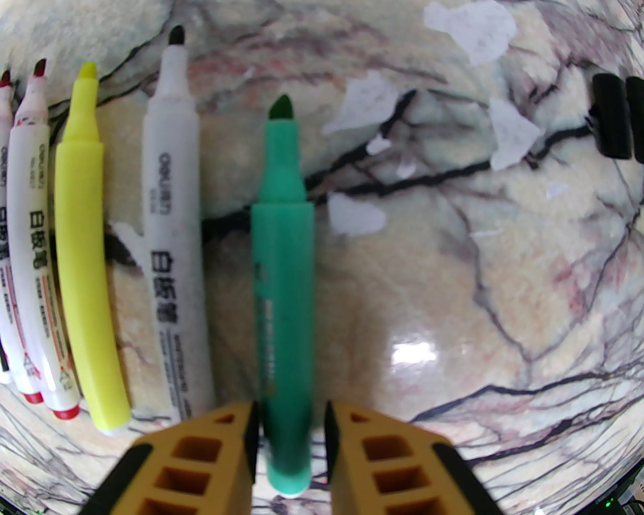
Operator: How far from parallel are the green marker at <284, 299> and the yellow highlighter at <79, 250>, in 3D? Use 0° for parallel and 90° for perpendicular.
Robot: 3°
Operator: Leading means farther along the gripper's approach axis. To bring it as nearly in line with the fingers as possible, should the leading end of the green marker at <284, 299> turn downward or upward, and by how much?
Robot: turn it down by 71°
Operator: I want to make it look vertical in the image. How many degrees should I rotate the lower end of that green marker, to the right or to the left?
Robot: turn it left by 2°
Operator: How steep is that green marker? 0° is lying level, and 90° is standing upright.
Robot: 2°
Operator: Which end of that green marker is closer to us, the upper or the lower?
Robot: upper
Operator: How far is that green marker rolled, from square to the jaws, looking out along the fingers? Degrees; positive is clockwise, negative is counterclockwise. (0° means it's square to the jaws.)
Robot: -2
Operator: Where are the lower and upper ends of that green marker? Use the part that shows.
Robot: <291, 496> and <280, 95>
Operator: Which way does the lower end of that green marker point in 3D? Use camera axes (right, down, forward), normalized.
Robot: x=0.01, y=0.98, z=0.18
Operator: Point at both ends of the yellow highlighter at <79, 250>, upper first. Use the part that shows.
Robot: <91, 62> and <116, 434>
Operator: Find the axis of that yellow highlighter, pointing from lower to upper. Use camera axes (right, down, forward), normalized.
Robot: x=0.05, y=-0.98, z=-0.19
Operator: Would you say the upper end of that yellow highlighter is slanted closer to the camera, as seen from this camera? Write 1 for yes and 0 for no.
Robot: 1
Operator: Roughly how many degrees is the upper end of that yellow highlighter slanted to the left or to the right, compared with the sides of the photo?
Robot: left by 4°
